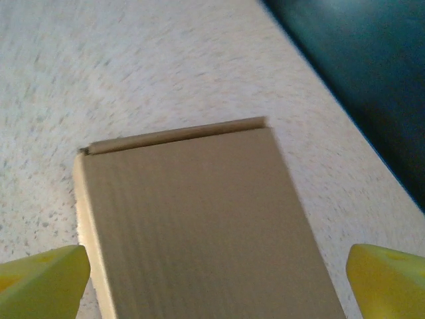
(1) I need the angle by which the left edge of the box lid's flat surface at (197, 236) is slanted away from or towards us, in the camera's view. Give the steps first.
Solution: Normal (right, down, forward): x=0.39, y=-0.35, z=-0.85
Result: towards us by 20°
